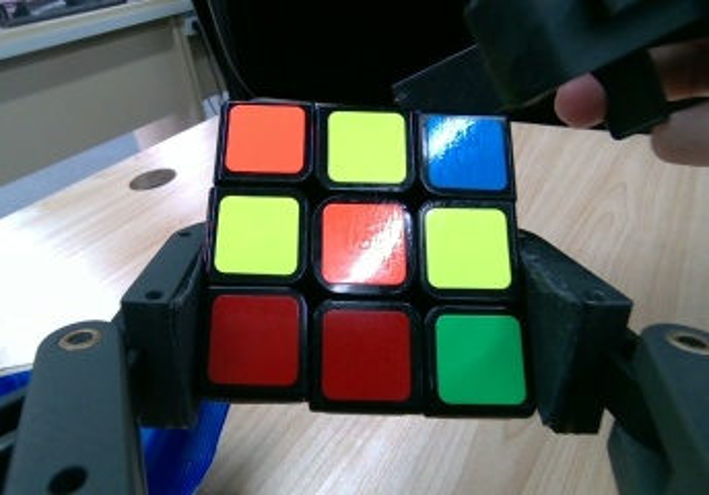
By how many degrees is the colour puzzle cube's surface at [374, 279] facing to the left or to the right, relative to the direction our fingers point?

left by 3 degrees

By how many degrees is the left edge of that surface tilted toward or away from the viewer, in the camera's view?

toward by 7 degrees

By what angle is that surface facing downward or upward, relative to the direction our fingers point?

up by 31 degrees

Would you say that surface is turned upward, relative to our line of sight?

yep

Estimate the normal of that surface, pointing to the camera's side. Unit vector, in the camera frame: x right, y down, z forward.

x=0.07, y=-0.24, z=-0.97

